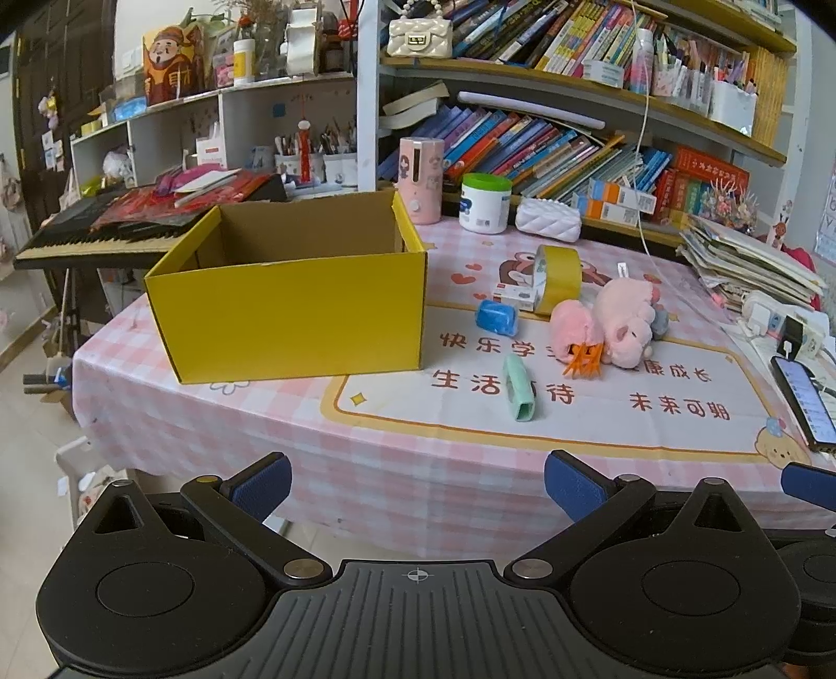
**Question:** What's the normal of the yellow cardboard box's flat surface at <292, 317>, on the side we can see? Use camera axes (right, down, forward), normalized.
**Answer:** (0.14, 0.57, -0.81)

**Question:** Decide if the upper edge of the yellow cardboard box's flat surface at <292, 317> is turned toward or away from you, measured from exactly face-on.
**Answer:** toward

